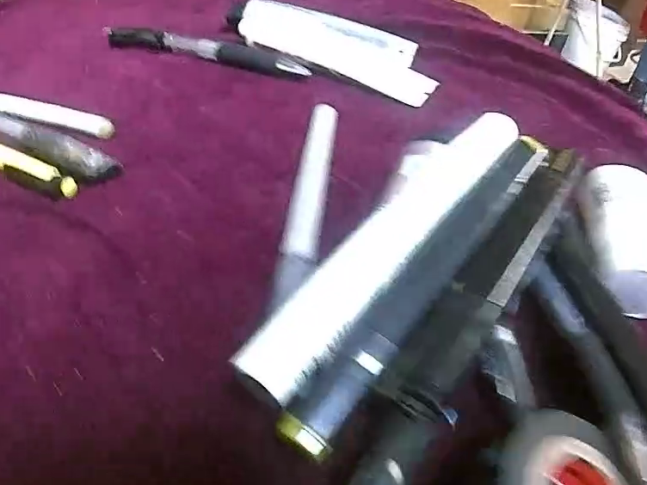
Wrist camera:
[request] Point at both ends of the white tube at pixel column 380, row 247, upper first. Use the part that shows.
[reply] column 509, row 118 and column 255, row 385
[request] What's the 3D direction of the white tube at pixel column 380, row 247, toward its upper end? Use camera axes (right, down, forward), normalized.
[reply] x=0.59, y=-0.61, z=0.52
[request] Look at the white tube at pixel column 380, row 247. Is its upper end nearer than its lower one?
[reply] No
